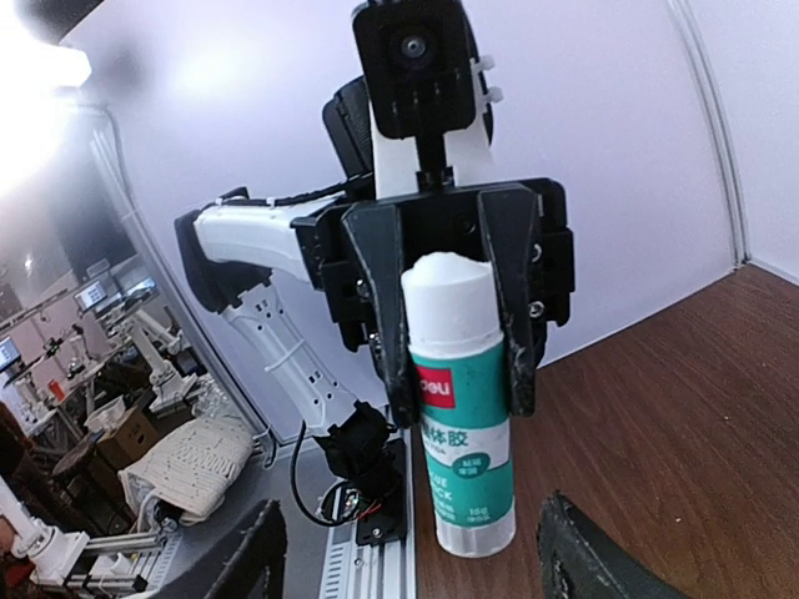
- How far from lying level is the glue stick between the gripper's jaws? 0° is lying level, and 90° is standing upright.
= 73°
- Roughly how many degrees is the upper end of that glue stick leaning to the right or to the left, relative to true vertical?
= 16° right
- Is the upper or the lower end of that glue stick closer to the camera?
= Upper
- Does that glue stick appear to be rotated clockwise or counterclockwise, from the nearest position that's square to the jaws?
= CCW
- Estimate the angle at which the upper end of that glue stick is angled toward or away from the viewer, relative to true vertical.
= 7° away
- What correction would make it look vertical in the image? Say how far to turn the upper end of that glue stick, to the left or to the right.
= Turn it 8° right
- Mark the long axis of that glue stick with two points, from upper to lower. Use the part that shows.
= <440, 252> and <480, 557>
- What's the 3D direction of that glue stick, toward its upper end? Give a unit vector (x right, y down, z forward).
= x=-0.17, y=-0.96, z=-0.21
